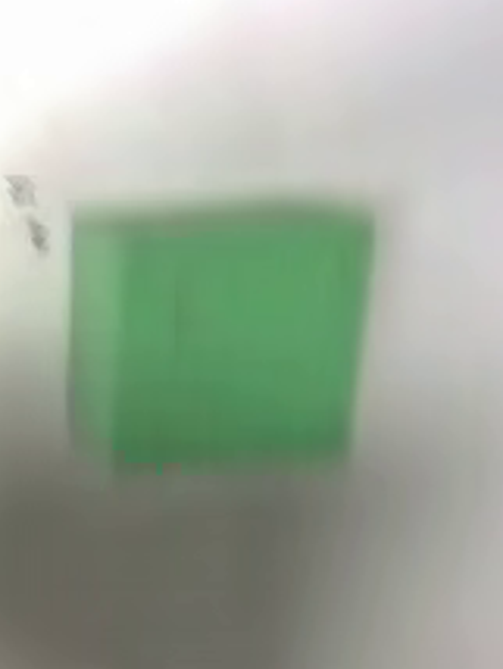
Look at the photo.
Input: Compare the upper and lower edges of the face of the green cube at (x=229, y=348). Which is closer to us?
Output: The upper edge
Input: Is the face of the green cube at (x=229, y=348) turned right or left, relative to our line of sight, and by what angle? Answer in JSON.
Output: {"direction": "right", "degrees": 15}
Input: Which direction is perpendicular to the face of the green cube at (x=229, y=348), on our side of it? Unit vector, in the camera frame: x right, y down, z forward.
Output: (0.27, 0.17, -0.95)
